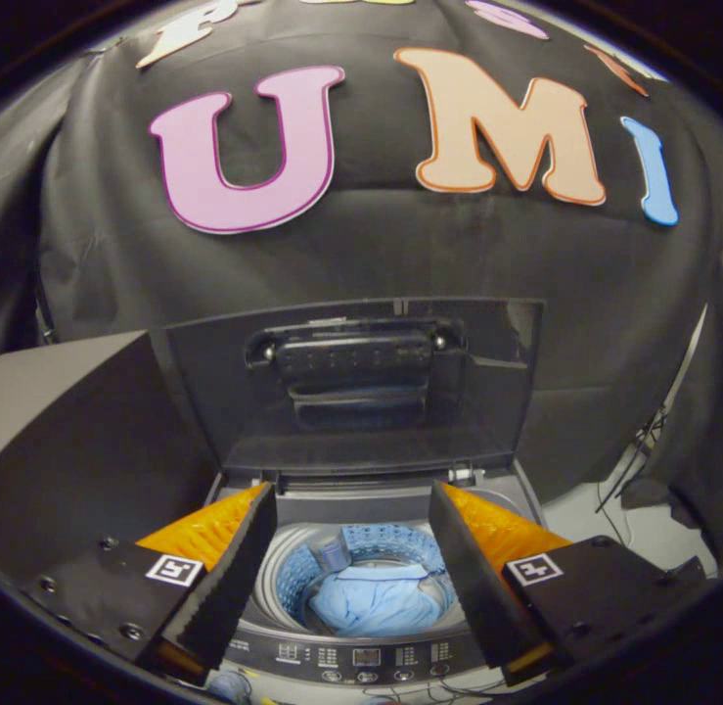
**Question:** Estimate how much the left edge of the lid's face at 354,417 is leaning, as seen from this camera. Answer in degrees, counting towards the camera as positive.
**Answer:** -1

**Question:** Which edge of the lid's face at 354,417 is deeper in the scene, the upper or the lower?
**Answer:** Lower.

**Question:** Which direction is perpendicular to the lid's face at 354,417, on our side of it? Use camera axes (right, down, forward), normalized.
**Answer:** x=0.00, y=0.40, z=-0.92

